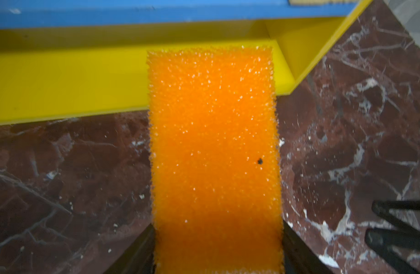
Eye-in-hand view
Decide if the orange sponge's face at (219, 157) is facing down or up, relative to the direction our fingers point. Up
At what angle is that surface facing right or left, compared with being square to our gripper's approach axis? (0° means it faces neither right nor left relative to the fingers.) 2 deg right
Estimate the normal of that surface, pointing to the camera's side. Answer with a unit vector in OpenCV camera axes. (-0.02, -0.06, -1.00)
